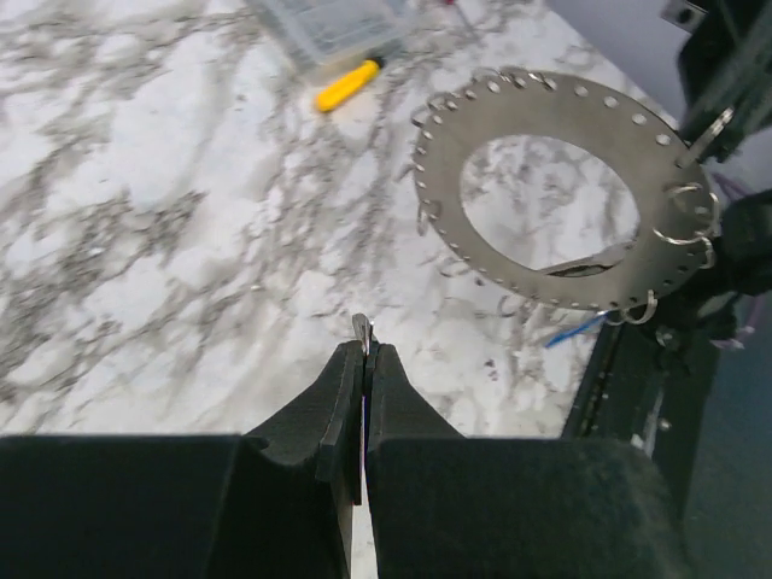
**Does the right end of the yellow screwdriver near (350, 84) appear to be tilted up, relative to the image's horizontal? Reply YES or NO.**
YES

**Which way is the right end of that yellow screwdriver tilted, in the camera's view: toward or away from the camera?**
away from the camera

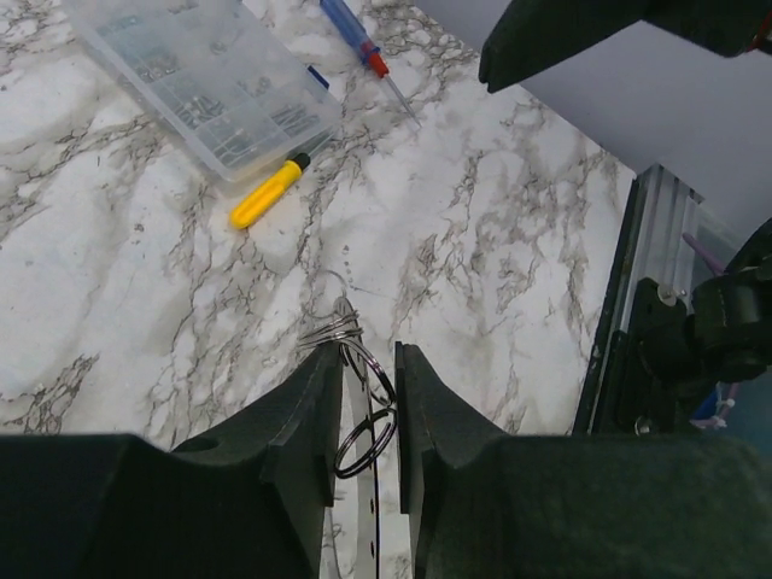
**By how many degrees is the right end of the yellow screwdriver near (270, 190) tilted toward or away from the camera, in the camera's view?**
away from the camera by 32 deg

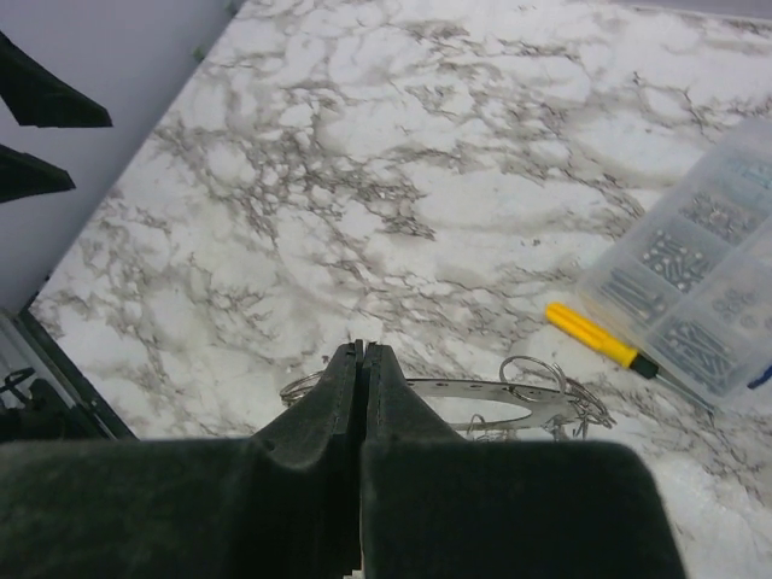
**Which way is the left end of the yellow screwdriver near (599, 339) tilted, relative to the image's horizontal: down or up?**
up

